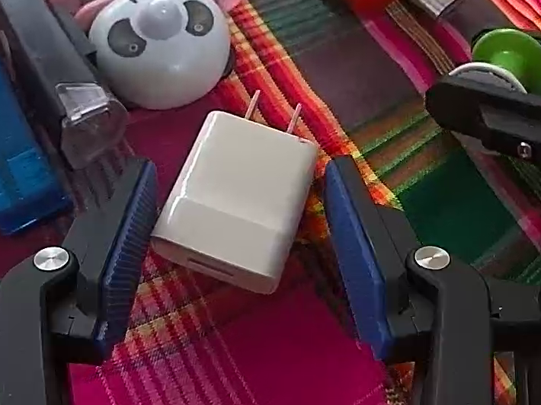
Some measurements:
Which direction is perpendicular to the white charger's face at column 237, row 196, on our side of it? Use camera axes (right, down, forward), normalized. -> [0.15, -0.33, -0.93]
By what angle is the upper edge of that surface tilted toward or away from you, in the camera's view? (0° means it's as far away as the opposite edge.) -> Away from me by 20°.
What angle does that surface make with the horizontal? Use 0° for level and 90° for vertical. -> 2°.
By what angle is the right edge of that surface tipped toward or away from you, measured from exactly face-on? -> Away from me by 6°.
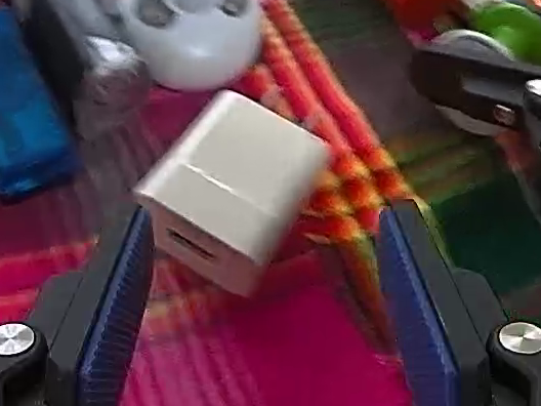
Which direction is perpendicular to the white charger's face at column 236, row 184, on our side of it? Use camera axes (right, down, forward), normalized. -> [0.24, -0.49, -0.84]
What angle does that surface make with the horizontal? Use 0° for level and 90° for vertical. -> 1°.
